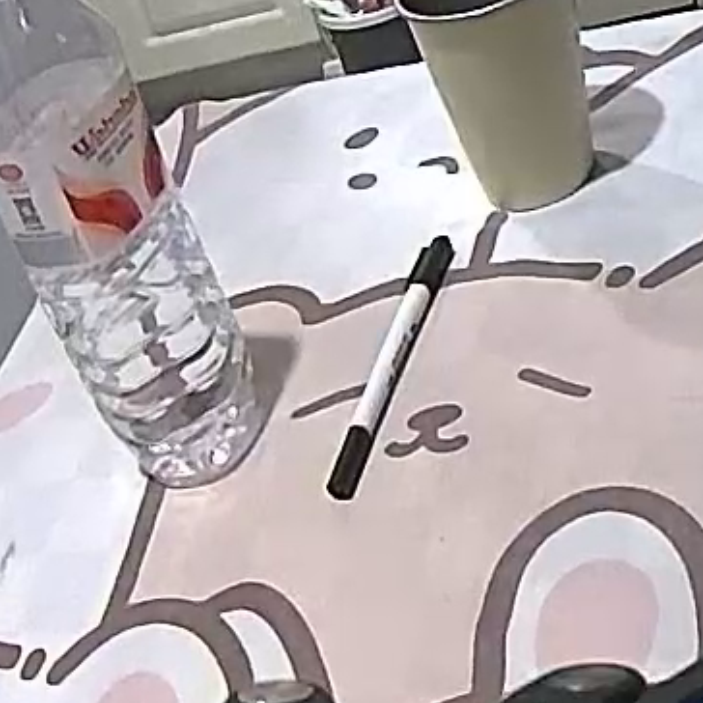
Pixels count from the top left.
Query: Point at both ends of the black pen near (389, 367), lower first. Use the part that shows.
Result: (337, 501) and (446, 235)
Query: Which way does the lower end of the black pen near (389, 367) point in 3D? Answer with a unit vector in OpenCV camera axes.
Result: (-0.33, 0.65, -0.69)
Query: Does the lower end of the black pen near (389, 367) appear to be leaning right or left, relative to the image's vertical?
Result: left
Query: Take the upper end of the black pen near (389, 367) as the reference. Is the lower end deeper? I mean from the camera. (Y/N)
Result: N
